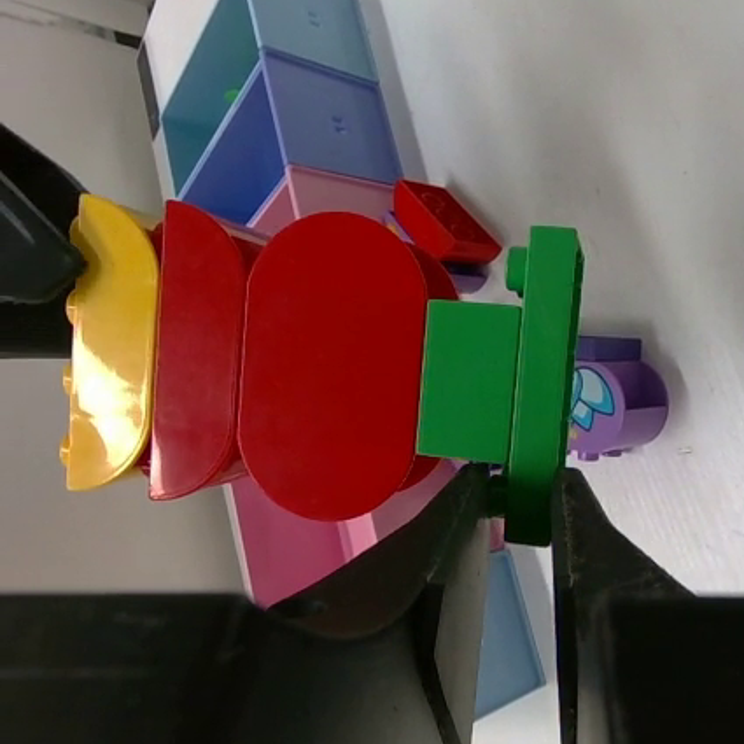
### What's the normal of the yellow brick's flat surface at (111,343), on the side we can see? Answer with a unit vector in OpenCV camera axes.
(-0.40, 0.01, -0.92)

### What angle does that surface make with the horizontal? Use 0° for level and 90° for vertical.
34°

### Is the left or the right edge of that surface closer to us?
right

